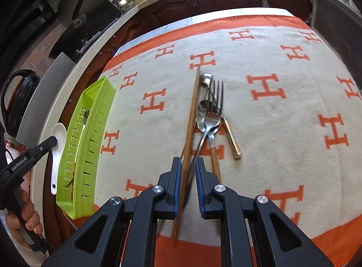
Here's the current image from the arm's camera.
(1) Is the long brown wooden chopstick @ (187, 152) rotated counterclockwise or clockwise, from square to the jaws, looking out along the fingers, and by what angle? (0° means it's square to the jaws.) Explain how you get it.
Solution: Ends: upper (198, 65); lower (175, 238)
Axis, lower to upper (right, down, forward): [0.15, -0.93, 0.34]
Fingers: [0.04, -0.29, 0.96]
Result: CW by 9°
